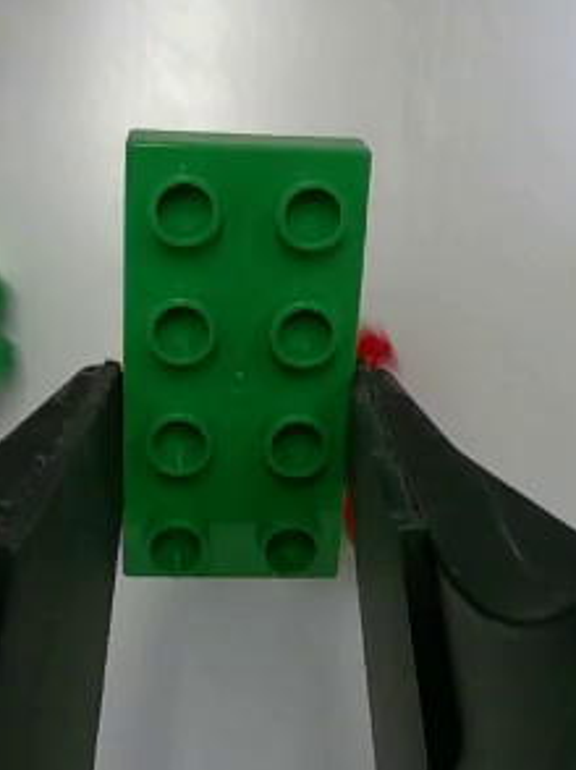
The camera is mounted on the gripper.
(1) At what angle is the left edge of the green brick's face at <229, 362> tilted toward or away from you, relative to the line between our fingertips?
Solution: 4° toward me
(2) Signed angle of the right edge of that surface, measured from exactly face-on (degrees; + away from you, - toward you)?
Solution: 1
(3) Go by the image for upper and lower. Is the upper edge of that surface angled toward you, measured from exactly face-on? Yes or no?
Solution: yes
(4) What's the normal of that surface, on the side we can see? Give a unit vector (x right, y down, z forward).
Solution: (0.07, 0.32, -0.94)
